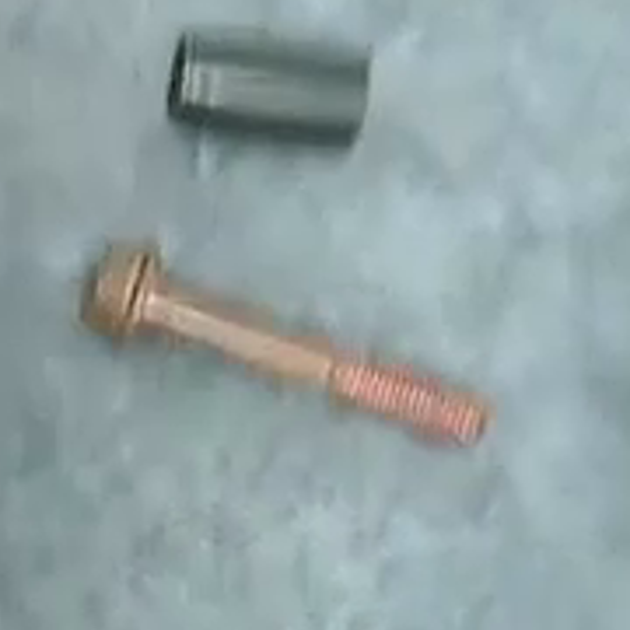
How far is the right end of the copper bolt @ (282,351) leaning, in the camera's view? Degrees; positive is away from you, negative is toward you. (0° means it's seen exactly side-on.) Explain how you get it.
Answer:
Ends: right (485,427); left (89,278)
Axis, left to right (right, down, forward): x=0.91, y=0.37, z=0.21
Result: 12
